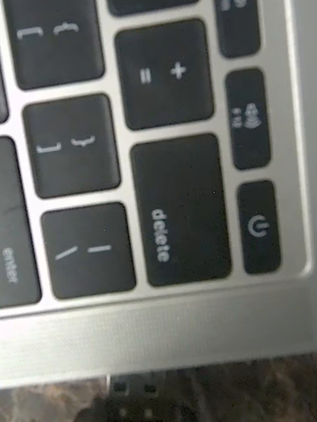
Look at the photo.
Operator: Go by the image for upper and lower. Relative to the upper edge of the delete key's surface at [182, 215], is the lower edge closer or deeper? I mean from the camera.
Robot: Deeper
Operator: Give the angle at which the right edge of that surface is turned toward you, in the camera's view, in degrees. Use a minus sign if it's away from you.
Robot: -7
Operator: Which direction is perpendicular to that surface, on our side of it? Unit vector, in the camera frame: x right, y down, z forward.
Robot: (0.06, 0.24, -0.97)
